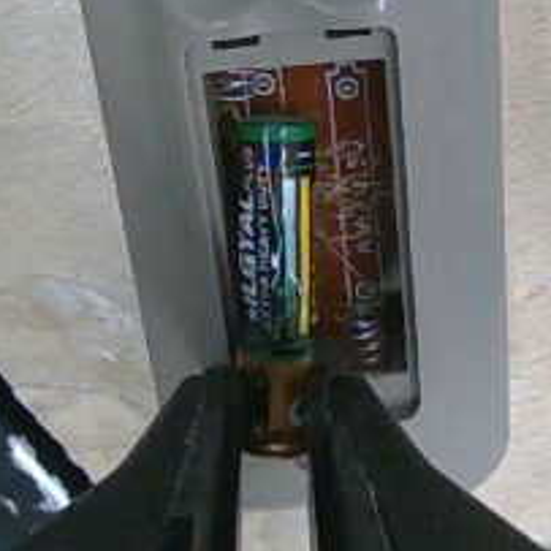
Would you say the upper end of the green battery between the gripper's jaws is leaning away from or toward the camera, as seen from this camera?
toward
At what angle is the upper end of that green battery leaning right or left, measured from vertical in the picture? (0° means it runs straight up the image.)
0 degrees
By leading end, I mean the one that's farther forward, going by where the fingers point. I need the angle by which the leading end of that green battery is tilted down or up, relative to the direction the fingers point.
63 degrees up
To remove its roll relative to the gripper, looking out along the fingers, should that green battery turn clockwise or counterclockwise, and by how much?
turn it 1 degree counterclockwise
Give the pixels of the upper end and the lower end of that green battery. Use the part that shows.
<275, 117> and <273, 359>
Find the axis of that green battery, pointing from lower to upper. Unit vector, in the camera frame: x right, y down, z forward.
[0.01, -0.91, -0.42]
